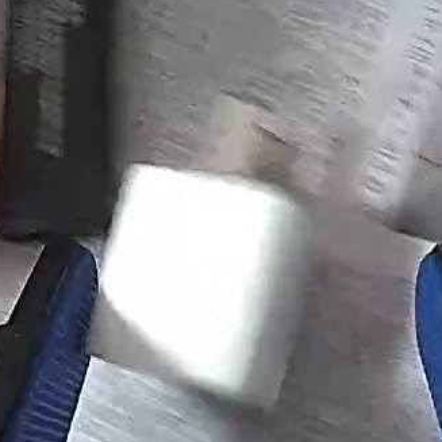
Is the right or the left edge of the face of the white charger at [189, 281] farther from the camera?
Left

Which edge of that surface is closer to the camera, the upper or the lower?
Lower

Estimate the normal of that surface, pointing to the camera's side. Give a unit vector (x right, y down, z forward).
[-0.25, -0.23, -0.94]

